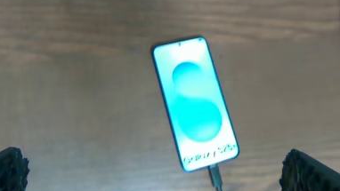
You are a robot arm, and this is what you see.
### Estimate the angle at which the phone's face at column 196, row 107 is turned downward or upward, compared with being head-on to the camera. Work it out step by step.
Normal (right, down, forward): (0.18, -0.12, -0.98)
Result: Upward by 5°.

